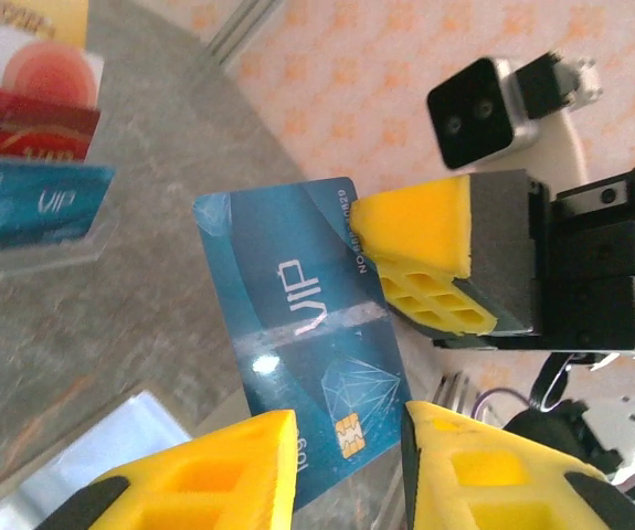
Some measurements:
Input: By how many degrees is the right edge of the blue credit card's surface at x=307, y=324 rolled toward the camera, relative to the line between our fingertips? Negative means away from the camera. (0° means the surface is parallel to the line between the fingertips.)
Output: -37
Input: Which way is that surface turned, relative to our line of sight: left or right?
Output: right
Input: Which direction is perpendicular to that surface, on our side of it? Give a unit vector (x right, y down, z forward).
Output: [0.52, -0.14, -0.84]
